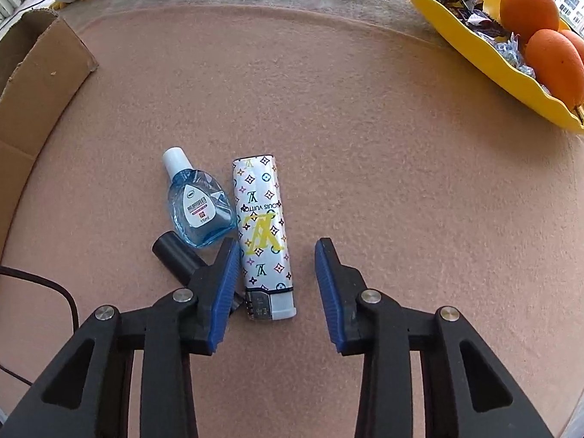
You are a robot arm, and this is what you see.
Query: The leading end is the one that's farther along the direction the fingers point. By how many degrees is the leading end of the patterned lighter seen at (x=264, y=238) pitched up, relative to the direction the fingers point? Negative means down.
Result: 58
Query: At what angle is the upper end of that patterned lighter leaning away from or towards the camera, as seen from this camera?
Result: 5° away from the camera
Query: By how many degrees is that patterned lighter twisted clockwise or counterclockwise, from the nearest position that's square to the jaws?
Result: 7° counterclockwise
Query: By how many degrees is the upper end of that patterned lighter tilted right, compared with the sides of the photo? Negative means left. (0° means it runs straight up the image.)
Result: -6
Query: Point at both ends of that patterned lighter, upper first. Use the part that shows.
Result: (x=256, y=156) and (x=273, y=320)
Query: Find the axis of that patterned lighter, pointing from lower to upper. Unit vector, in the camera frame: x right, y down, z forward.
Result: (-0.12, -0.98, 0.14)
